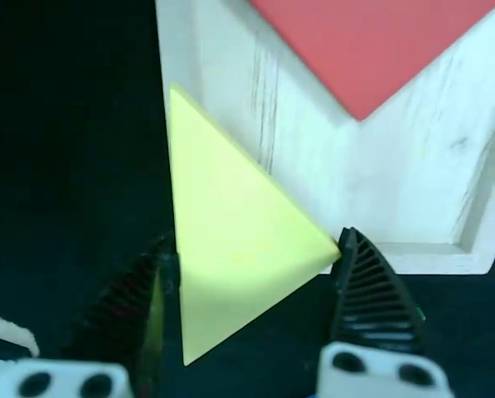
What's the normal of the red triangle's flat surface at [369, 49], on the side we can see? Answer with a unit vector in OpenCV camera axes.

x=0.06, y=0.46, z=-0.89

